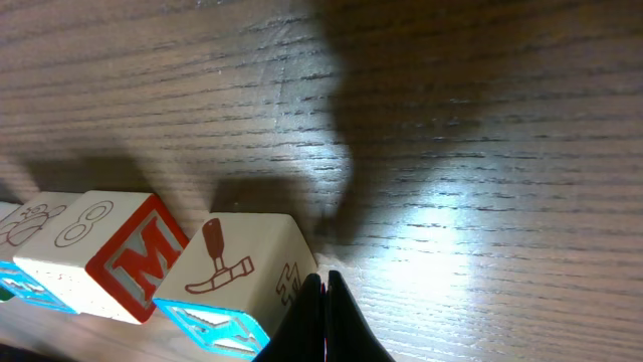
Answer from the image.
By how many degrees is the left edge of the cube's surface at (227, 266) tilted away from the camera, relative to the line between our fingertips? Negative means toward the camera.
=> 10
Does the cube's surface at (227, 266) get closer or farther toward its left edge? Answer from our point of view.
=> farther
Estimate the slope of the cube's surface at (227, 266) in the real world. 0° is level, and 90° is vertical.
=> 88 degrees
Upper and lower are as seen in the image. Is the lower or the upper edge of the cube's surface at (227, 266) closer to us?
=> lower
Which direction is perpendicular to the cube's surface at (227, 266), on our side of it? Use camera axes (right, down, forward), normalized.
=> x=-0.17, y=-0.74, z=-0.65
